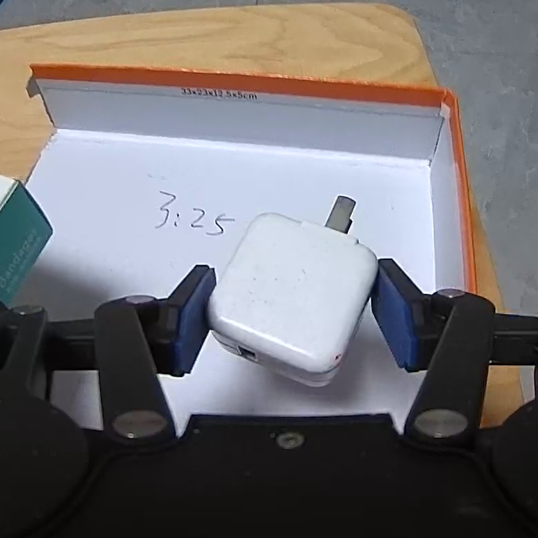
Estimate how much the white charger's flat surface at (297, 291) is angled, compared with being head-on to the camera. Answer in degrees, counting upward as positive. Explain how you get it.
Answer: Normal (right, down, forward): [-0.06, -0.46, -0.88]
Result: 25
